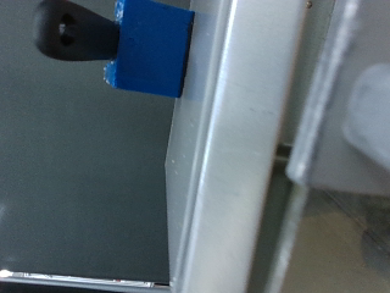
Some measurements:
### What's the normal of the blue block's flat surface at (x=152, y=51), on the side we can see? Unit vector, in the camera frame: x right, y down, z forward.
[0.32, 0.22, -0.92]

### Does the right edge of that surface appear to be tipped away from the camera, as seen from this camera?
yes

